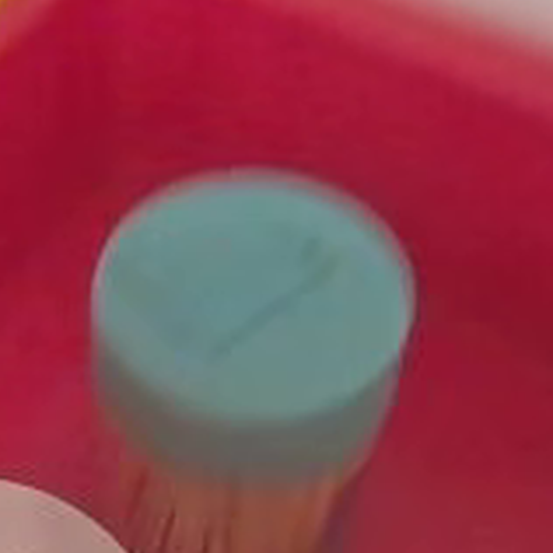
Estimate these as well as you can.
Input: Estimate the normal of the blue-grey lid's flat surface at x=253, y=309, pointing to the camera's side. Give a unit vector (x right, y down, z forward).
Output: x=0.07, y=-0.61, z=-0.79
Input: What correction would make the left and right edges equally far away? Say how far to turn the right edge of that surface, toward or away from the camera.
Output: Turn it toward the camera by 4°.
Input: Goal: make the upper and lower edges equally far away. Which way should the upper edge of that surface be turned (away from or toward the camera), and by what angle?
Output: Turn it toward the camera by 36°.
